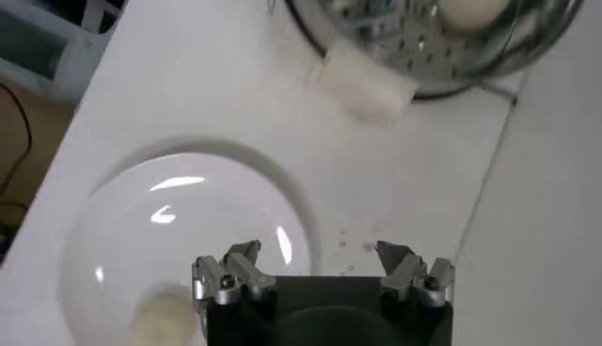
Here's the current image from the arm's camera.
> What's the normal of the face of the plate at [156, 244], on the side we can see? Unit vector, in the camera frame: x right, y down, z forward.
(0.20, 0.07, -0.98)
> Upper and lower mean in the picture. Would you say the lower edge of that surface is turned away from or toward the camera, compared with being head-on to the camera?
Away.
